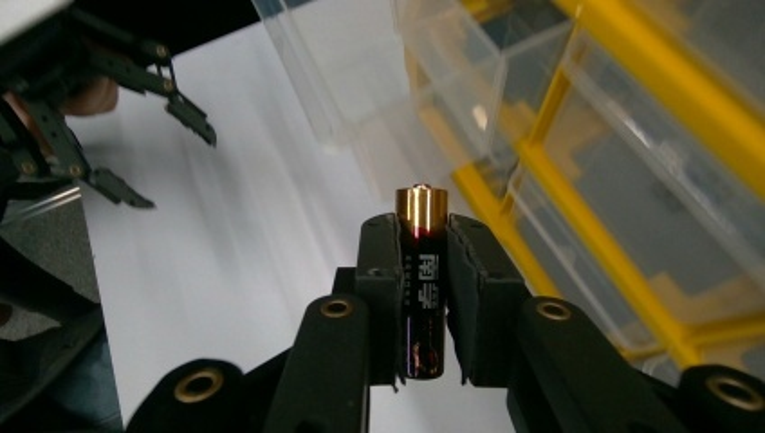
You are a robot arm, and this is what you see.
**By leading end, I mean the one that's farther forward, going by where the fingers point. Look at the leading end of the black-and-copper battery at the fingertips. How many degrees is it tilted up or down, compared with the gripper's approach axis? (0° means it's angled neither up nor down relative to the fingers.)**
64 deg up

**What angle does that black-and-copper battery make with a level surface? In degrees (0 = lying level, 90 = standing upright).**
16 deg

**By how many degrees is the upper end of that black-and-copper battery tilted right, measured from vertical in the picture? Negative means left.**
0

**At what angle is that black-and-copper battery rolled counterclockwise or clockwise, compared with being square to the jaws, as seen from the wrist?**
0 deg

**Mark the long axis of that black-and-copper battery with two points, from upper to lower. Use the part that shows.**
(424, 184) and (425, 378)

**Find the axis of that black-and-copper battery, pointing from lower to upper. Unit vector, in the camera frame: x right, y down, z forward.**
[0.01, -0.99, 0.13]

